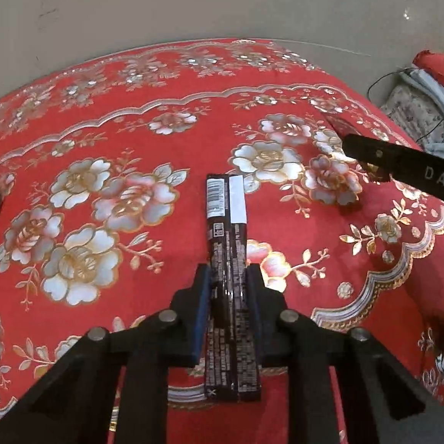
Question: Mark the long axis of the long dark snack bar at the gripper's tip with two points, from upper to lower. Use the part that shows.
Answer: (225, 173) and (235, 401)

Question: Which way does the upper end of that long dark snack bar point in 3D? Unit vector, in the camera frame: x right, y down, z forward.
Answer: x=-0.02, y=-0.84, z=0.55

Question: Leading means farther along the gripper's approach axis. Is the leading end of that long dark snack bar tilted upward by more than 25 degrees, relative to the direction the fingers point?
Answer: Yep

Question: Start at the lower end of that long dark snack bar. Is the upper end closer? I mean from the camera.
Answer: Nope

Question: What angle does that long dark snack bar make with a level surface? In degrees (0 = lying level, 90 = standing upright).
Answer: 0 degrees

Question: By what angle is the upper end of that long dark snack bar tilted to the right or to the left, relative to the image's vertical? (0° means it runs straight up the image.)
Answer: 2 degrees to the left

